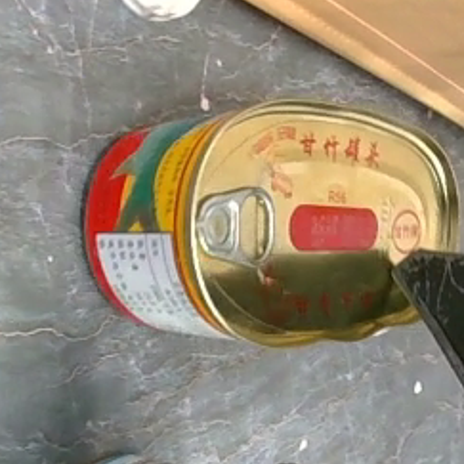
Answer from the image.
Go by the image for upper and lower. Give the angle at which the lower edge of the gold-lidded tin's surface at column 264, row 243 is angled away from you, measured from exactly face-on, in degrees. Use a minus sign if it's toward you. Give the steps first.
Normal (right, down, forward): [0.77, -0.01, -0.63]
Result: 1
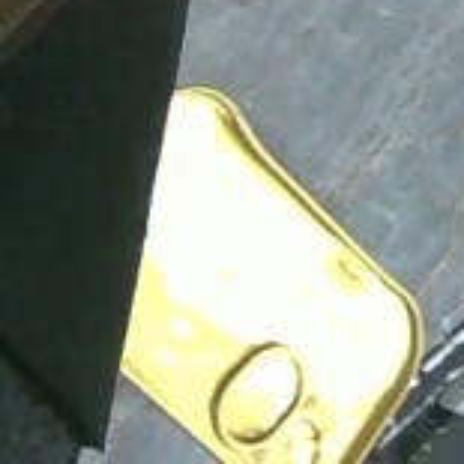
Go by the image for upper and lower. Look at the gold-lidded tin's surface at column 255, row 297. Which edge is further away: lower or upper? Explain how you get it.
Normal (right, down, forward): [0.43, 0.21, -0.88]
Result: The lower edge
